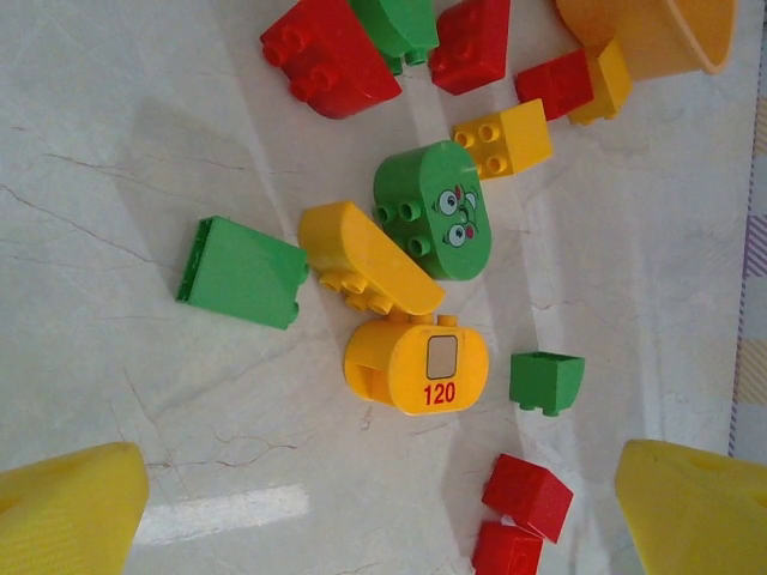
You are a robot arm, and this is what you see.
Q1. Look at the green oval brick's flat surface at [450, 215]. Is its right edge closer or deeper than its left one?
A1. deeper

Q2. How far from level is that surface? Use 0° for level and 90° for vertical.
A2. 1°

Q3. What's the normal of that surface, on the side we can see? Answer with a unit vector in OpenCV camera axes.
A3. (0.63, 0.03, -0.78)

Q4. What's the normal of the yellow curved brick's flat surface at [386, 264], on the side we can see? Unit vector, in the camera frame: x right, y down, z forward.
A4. (0.63, 0.04, -0.78)

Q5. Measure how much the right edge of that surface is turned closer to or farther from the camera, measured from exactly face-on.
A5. 39° farther from the camera

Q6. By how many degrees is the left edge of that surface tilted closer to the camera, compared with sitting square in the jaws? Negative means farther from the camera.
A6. 38

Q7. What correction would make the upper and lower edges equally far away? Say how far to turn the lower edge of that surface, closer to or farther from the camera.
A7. 0°

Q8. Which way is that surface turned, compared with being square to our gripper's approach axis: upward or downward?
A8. upward

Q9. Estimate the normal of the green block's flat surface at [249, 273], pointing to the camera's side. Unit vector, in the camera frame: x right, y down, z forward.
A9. (0.63, 0.03, -0.77)

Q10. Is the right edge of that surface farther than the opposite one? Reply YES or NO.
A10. YES

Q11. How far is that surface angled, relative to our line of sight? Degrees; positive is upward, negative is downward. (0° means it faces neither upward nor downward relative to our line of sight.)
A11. 0

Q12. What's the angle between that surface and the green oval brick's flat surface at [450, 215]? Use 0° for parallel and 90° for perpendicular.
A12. 1°

